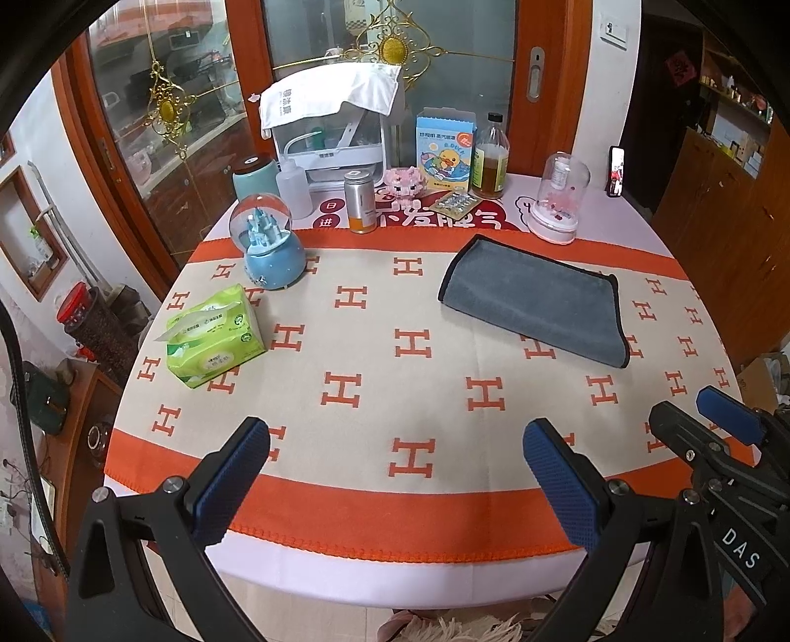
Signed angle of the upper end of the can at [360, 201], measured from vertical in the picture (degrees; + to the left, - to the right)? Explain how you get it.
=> Ends: upper [357, 169]; lower [363, 233]
Result: 5
